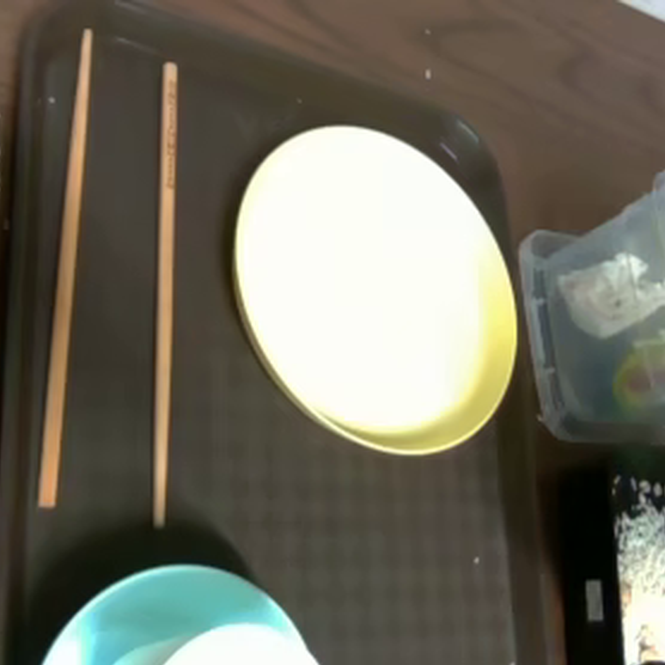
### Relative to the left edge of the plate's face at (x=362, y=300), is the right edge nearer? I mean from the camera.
no

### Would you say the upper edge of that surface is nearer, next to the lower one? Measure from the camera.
no

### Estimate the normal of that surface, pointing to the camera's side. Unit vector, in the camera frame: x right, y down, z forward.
[0.53, -0.30, -0.79]

